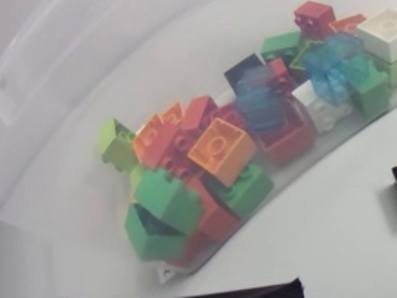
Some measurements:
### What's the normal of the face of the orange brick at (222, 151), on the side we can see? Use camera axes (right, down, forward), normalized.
x=0.37, y=0.62, z=-0.69

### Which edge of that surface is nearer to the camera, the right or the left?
The left edge.

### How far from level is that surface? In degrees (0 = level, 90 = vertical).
84 deg.

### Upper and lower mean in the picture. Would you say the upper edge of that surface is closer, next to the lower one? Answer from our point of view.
Yes.

